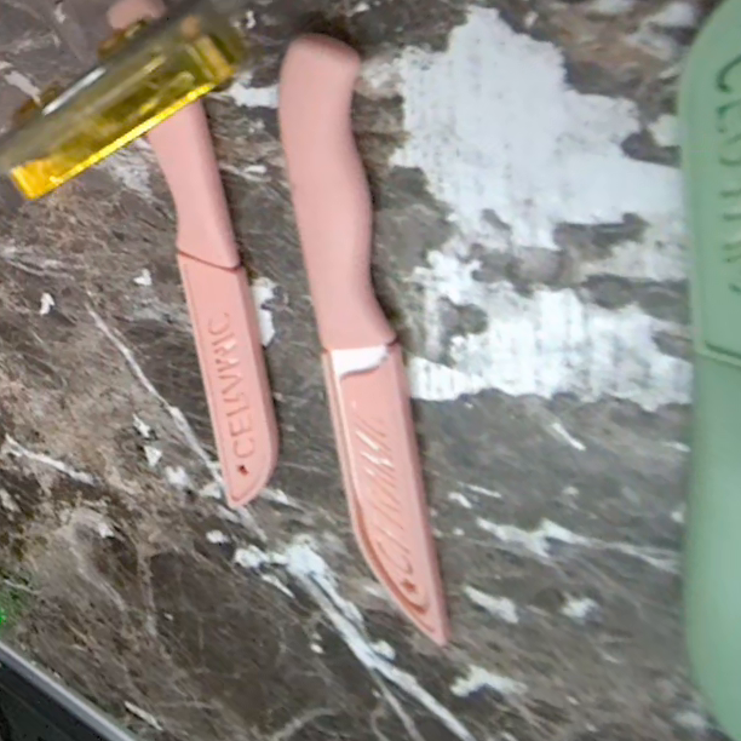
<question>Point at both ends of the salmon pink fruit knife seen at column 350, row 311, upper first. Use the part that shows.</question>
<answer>column 295, row 38 and column 416, row 639</answer>
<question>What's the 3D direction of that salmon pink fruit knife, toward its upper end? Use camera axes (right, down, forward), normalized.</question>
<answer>x=-0.08, y=-0.87, z=-0.49</answer>
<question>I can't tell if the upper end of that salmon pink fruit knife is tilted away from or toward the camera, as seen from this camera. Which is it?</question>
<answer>Toward the camera</answer>
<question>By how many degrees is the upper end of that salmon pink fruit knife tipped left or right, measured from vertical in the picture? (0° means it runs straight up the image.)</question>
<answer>Left by 11 deg</answer>
